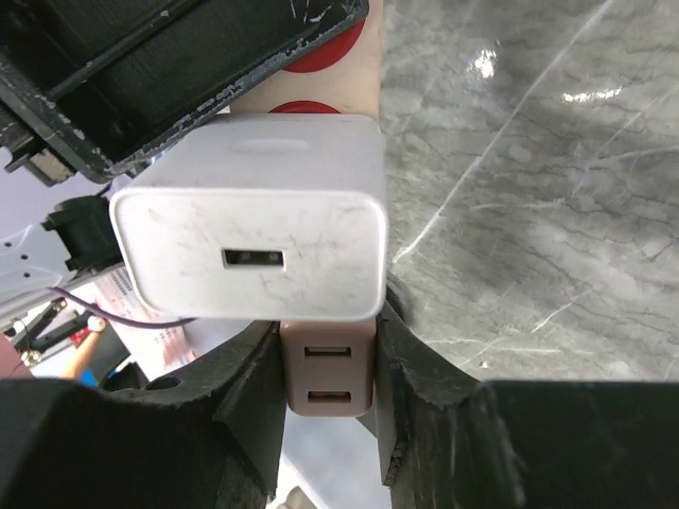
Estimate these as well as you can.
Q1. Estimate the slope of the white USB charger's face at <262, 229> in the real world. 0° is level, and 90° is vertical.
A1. 43°.

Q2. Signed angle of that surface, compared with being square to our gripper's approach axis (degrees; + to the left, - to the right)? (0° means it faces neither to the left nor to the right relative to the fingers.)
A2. 3

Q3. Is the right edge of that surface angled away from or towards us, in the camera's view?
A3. Towards.

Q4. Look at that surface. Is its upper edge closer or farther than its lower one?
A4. Closer.

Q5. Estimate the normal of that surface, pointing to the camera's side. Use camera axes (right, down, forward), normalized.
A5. (-0.08, 0.49, -0.87)

